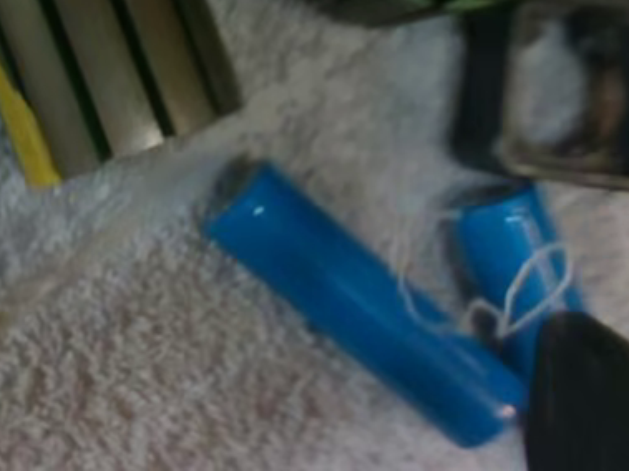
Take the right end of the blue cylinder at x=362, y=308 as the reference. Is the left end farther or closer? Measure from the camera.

closer

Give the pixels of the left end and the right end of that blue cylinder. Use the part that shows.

x=236, y=192 and x=501, y=436

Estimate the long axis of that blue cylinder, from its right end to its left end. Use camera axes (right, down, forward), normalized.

(-0.71, -0.65, -0.28)

